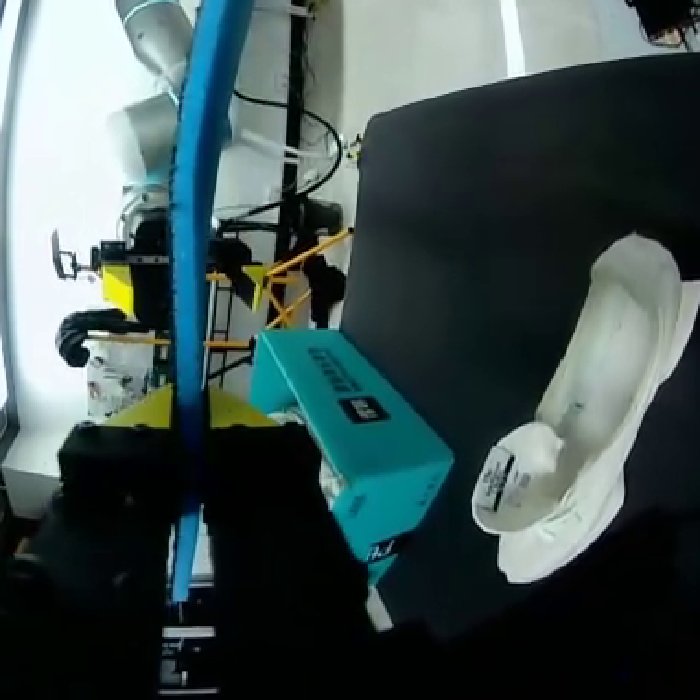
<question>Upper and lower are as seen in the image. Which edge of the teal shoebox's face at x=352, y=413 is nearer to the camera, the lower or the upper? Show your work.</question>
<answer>Normal (right, down, forward): [0.20, -0.90, -0.39]
Result: Lower.</answer>
